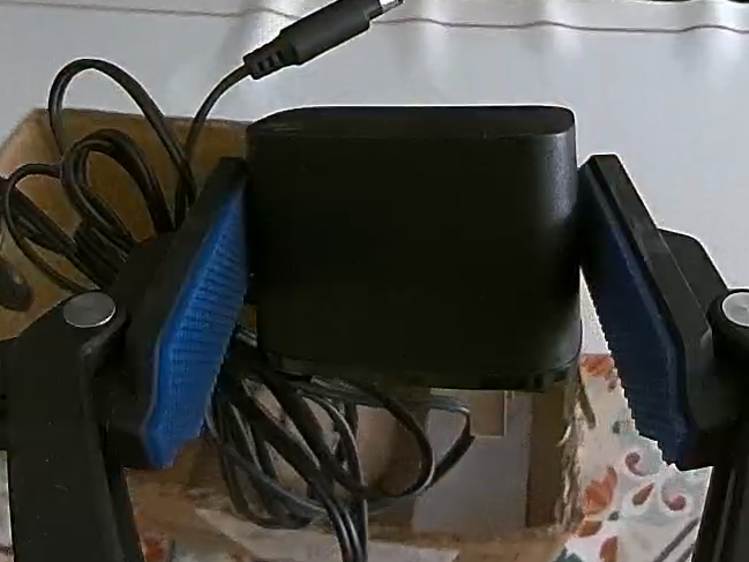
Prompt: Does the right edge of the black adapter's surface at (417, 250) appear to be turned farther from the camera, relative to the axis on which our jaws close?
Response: No.

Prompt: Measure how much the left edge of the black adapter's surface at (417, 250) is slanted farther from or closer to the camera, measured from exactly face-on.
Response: Farther by 10°.

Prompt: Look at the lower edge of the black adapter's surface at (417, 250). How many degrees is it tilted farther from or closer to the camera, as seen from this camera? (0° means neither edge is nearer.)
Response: Farther by 19°.

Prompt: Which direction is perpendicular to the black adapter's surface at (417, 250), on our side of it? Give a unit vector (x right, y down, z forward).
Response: x=-0.23, y=0.35, z=-0.91

